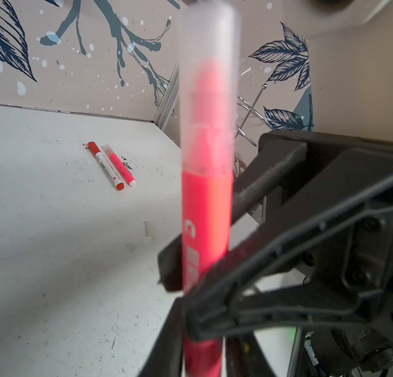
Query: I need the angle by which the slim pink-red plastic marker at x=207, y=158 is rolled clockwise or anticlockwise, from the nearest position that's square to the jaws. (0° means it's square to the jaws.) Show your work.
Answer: Ends: upper x=214, y=1; lower x=200, y=293
Axis, lower to upper (right, down, forward): x=0.04, y=-0.97, z=-0.25
Fingers: x=0.02, y=-0.47, z=0.88
Result: 3° clockwise
